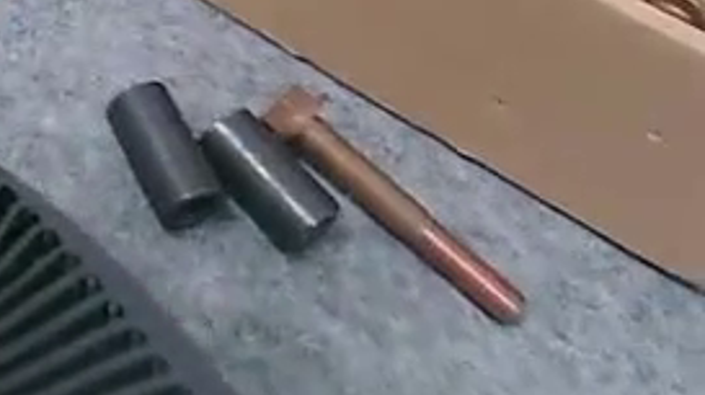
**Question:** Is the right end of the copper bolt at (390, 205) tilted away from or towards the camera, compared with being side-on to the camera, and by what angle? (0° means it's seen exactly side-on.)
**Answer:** Away from the camera by 6 degrees.

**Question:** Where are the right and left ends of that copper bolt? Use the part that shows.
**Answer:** (520, 318) and (273, 103)

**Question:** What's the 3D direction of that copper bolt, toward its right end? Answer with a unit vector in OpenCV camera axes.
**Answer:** x=0.73, y=0.68, z=0.08

